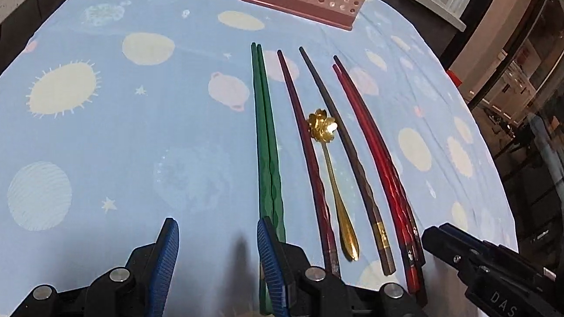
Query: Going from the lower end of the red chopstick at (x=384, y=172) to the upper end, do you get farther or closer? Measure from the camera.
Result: farther
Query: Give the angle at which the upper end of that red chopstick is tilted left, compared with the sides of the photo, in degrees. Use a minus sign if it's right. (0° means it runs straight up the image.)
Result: 19
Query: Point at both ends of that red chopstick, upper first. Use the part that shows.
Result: (x=332, y=58) and (x=415, y=293)
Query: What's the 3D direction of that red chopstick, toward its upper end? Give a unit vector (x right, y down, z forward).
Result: x=-0.18, y=-0.85, z=0.50
